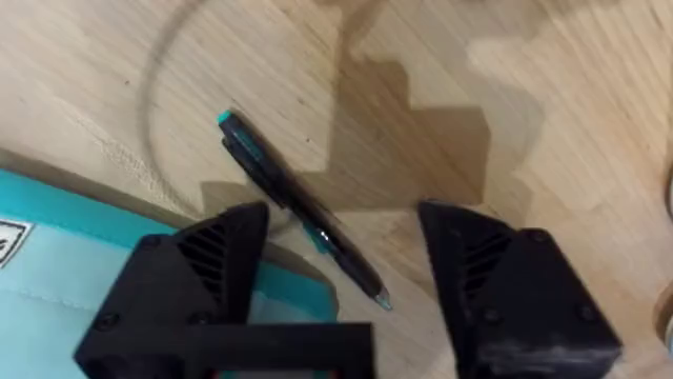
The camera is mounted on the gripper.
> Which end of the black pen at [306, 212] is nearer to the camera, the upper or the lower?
the upper end
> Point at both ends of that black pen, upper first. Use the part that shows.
[219, 116] and [393, 307]
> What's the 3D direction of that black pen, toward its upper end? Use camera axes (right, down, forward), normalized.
x=-0.61, y=-0.71, z=-0.35
